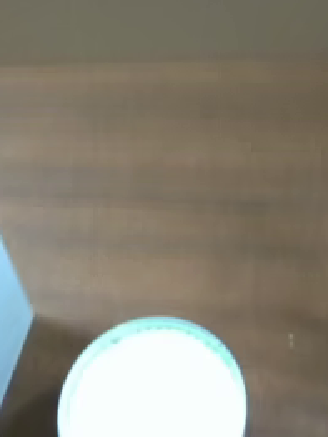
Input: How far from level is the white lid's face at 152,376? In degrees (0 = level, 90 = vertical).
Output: 3°
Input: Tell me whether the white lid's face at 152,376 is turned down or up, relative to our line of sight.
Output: up
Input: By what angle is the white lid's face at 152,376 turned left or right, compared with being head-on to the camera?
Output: 8° left
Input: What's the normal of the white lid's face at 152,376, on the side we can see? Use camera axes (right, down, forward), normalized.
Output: x=-0.11, y=-0.67, z=-0.74
